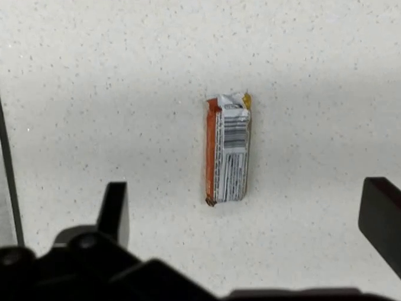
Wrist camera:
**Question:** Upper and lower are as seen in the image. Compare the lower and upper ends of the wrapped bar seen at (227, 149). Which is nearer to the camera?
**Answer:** Upper.

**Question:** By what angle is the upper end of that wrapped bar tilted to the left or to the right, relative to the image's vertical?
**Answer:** Right by 3 degrees.

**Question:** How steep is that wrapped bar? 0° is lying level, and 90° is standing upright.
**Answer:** 1 degree.

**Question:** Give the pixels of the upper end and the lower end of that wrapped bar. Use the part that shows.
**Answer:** (230, 92) and (224, 206)

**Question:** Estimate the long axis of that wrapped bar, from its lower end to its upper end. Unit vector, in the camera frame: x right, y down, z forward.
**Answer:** [0.03, -0.95, -0.30]

